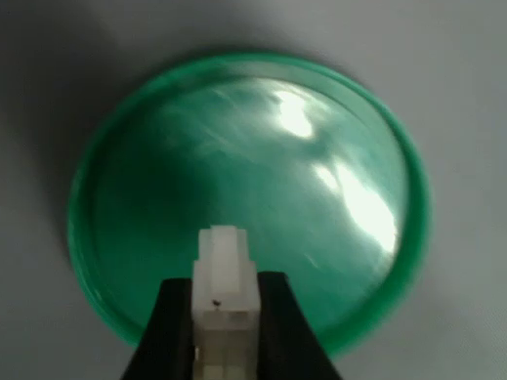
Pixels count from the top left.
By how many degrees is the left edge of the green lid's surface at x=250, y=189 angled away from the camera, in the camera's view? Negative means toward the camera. -5
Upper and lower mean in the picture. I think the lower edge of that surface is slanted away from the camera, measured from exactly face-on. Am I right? yes
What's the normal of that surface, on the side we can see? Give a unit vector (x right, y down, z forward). (0.08, 0.42, -0.90)
